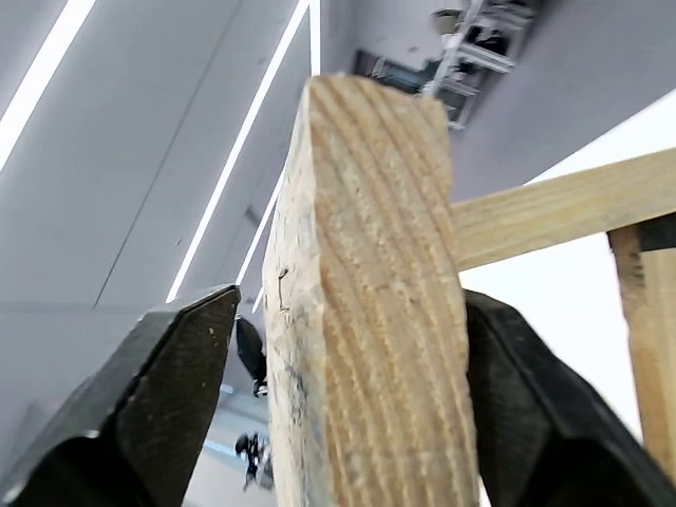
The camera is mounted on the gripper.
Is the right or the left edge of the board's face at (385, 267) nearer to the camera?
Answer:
left
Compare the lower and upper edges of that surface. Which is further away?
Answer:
upper
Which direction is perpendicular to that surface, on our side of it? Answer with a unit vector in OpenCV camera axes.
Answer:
[0.16, -0.24, -0.96]
